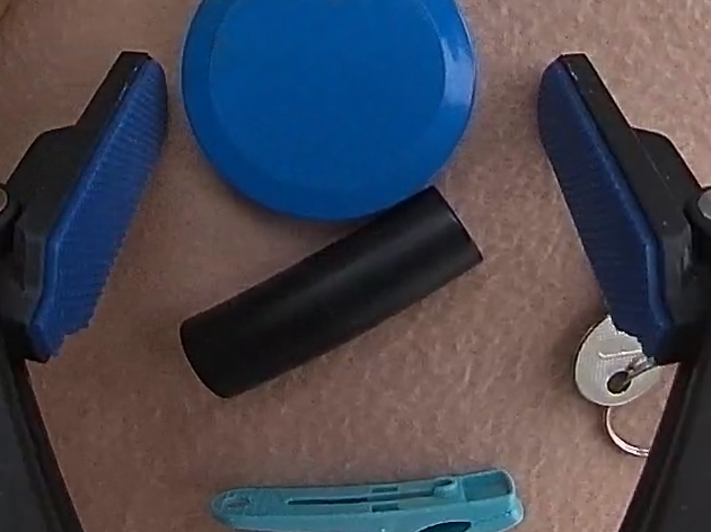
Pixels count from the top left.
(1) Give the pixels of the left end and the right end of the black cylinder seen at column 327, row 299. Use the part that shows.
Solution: column 194, row 373 and column 456, row 214
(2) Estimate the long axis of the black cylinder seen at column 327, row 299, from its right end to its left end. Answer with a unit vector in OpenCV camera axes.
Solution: (-0.82, 0.55, 0.15)
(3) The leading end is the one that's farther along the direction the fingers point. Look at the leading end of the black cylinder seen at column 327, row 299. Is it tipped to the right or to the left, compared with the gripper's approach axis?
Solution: right
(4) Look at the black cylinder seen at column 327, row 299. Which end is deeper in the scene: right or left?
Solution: left
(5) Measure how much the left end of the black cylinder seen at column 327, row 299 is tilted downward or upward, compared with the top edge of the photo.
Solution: 31° down
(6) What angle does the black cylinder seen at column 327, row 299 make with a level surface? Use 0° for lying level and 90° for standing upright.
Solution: 1°
